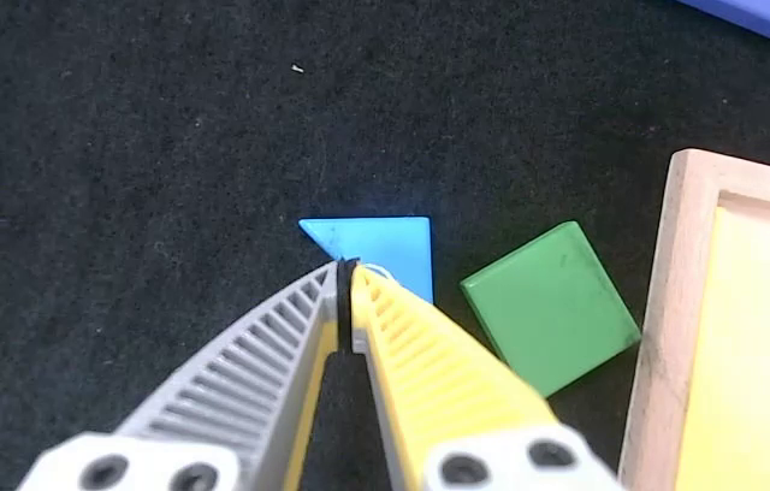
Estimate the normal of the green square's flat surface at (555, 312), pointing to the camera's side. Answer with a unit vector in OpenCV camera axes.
x=0.08, y=-0.04, z=-1.00
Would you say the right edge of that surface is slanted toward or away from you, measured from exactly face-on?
away
